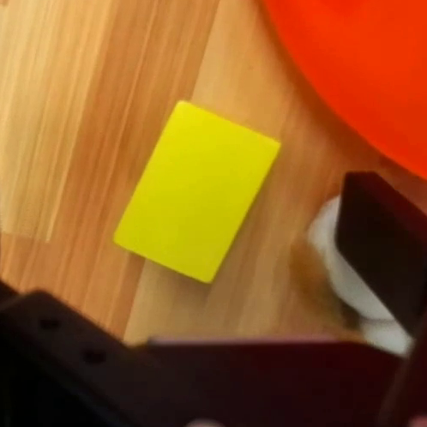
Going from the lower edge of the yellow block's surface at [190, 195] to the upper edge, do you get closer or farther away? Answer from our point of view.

closer

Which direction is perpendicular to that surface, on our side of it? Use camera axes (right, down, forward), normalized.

x=0.16, y=0.29, z=-0.95

